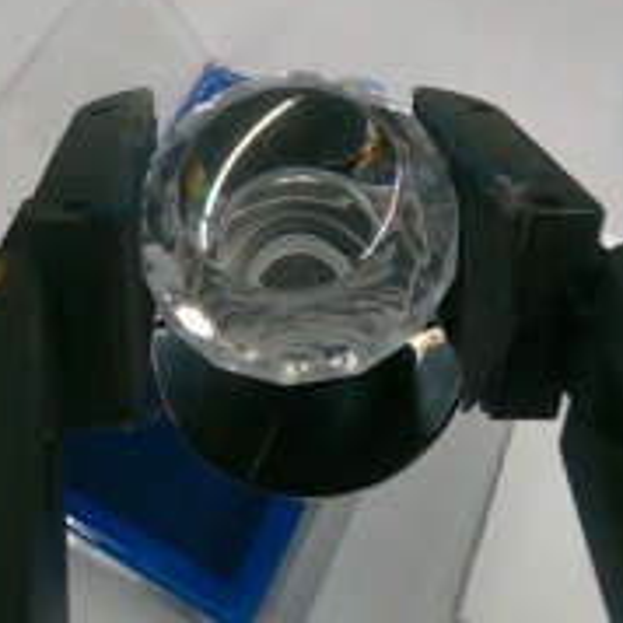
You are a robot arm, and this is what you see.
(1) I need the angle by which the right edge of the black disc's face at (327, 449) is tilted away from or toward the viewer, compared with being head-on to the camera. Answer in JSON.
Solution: {"direction": "away", "degrees": 3}
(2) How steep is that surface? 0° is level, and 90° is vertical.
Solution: 9 deg
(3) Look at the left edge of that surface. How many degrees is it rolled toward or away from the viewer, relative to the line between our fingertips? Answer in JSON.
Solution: {"direction": "away", "degrees": 3}
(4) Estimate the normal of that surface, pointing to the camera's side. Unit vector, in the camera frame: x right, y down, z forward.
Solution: (0.03, -0.24, -0.97)
